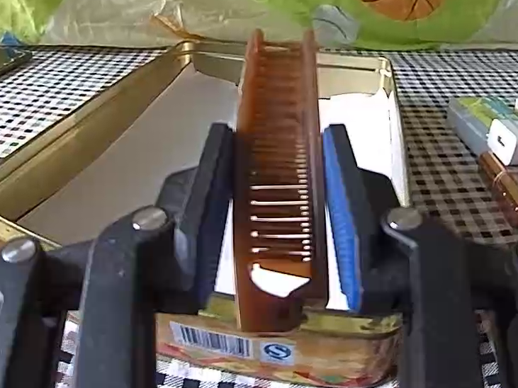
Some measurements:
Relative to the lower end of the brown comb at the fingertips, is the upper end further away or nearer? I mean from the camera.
further away

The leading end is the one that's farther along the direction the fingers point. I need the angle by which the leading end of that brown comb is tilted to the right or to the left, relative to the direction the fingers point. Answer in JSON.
{"direction": "right", "degrees": 1}

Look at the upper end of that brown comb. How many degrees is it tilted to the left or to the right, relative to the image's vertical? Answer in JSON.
{"direction": "right", "degrees": 1}

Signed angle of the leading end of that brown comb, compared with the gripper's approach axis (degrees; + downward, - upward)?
-29

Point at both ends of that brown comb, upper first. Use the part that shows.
(282, 30) and (279, 333)

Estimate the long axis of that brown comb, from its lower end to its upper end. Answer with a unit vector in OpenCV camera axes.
x=0.04, y=-0.91, z=0.41

